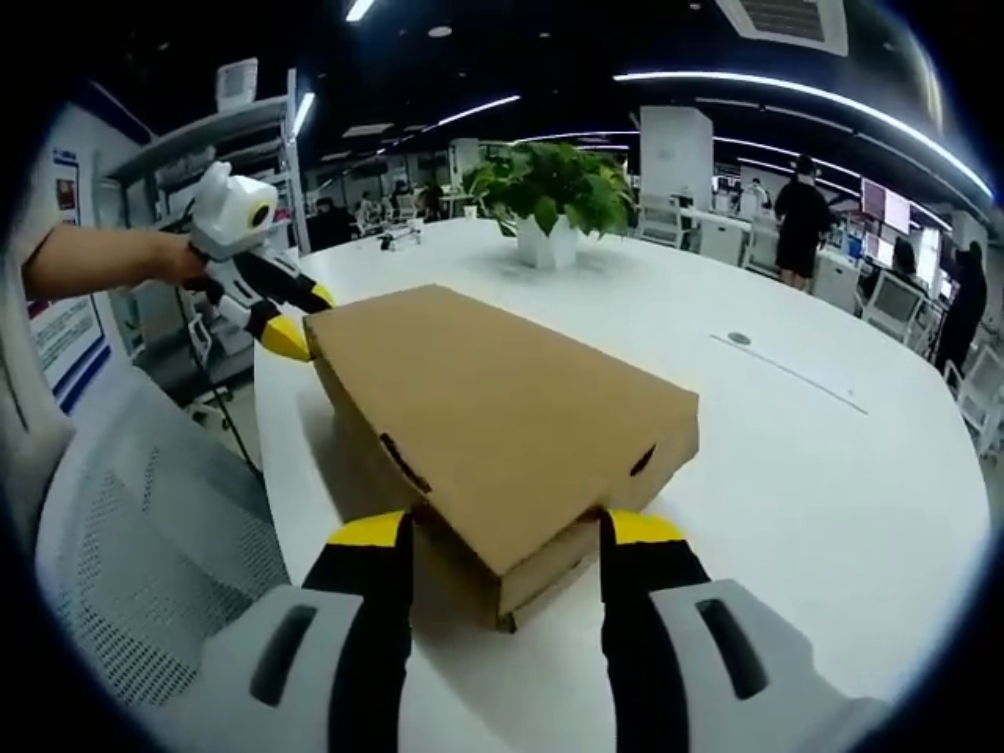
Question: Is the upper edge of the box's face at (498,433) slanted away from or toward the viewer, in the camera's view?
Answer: away from the viewer

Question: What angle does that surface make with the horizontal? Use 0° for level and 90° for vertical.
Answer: 1°

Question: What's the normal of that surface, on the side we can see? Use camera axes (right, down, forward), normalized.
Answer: [-0.04, -0.82, -0.56]

